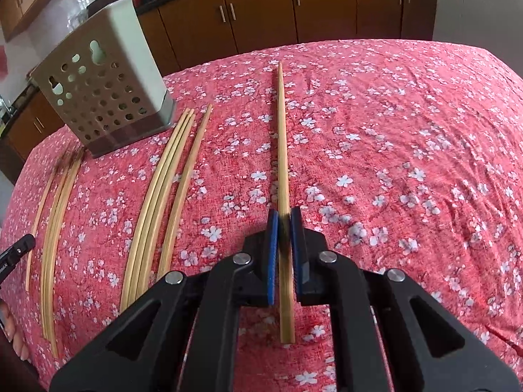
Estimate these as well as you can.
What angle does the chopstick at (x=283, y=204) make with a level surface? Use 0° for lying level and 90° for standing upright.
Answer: 0°.
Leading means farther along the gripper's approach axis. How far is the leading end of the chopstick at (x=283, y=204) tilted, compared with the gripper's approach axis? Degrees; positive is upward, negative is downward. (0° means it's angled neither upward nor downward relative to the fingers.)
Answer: 36
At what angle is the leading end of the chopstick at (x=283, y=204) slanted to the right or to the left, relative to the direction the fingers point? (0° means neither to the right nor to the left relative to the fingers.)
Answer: 2° left.
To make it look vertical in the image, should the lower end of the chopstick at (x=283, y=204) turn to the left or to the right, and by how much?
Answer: Turn it 1° left.
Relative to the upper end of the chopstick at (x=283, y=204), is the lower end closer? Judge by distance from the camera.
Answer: Yes.
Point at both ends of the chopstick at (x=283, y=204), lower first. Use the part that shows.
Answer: (x=287, y=343) and (x=280, y=62)
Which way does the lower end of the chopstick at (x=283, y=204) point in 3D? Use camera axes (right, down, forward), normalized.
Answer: [-0.04, 0.86, -0.50]
